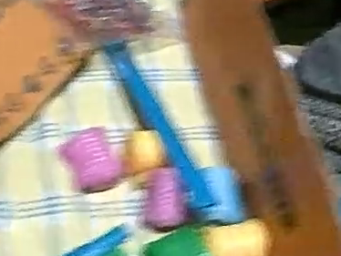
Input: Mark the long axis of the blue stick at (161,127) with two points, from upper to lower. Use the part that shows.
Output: (109,42) and (213,212)
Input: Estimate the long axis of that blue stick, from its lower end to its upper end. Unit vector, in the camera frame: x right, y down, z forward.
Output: x=-0.44, y=-0.69, z=0.57
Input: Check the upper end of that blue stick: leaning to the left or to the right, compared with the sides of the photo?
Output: to the left
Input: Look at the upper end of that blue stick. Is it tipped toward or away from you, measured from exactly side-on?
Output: away from me
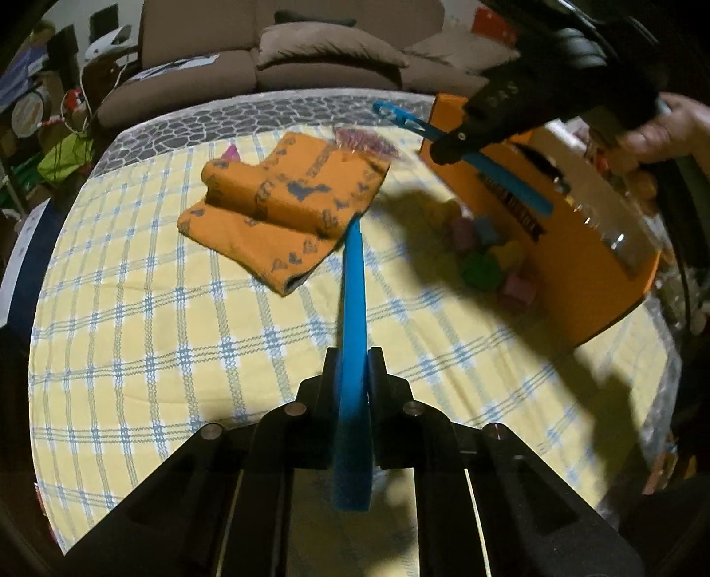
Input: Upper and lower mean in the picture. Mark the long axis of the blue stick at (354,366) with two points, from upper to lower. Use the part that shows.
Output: (352,219) and (355,511)
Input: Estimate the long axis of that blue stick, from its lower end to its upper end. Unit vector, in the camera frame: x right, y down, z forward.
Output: x=-0.01, y=-0.63, z=0.78
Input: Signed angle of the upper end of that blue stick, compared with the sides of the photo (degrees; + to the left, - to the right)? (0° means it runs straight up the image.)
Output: 1
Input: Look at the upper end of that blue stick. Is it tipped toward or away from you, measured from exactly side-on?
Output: away from me
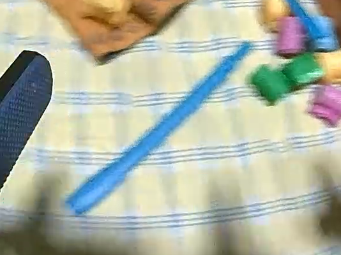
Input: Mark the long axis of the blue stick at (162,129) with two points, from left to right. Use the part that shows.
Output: (71,209) and (250,43)
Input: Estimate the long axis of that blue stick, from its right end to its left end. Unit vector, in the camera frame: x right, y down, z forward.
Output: x=-0.68, y=0.67, z=-0.29
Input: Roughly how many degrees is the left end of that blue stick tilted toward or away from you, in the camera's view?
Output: 18° toward me
